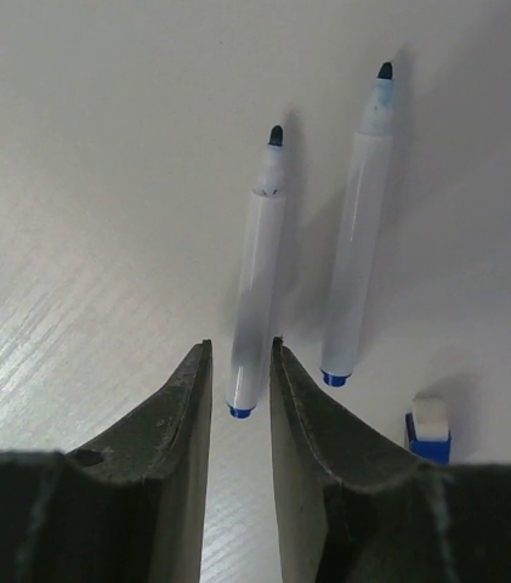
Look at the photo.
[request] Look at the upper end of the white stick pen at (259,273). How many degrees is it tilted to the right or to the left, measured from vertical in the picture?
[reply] right by 6°
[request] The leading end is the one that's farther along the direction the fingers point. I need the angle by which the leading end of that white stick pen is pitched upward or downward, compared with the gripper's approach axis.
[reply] up by 66°
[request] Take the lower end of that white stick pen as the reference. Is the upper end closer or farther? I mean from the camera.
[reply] closer
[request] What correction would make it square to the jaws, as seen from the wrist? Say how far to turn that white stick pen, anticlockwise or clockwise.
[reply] turn it anticlockwise by 5°
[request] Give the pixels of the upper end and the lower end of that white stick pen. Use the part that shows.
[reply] (275,126) and (243,418)
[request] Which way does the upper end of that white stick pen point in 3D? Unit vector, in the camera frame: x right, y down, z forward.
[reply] [0.10, -0.89, -0.45]
